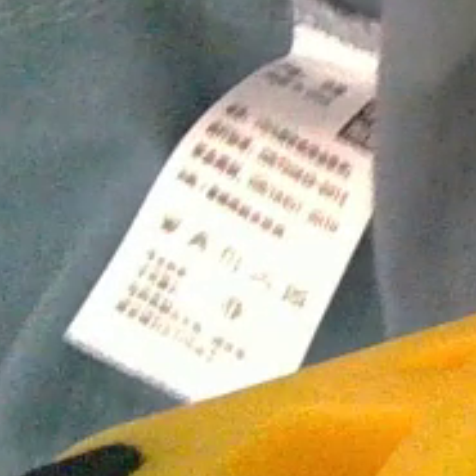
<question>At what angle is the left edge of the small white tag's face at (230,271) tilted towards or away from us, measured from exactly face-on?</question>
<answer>30° away from us</answer>
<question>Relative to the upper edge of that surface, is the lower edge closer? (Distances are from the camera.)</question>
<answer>No</answer>
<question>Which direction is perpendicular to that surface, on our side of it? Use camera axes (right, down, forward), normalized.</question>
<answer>(-0.49, 0.10, -0.87)</answer>
